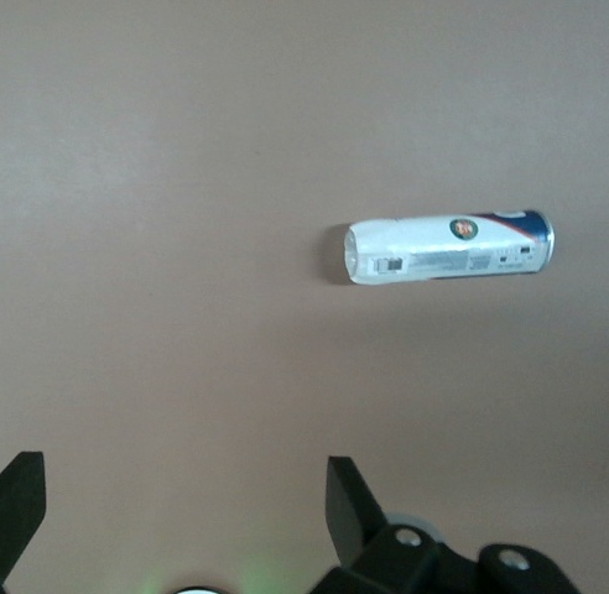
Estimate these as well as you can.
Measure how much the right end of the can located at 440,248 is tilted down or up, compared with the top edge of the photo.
4° up.
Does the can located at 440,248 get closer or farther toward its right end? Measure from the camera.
Farther.
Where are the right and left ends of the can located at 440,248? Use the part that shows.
554,240 and 344,255
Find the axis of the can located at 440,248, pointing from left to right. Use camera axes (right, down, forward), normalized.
(0.99, -0.07, 0.14)
